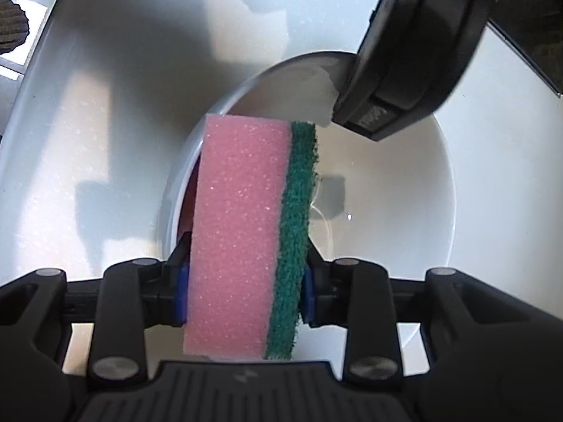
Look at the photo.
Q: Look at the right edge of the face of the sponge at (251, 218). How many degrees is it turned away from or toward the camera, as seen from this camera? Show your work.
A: Normal (right, down, forward): (0.06, -0.01, -1.00)
Result: 0°
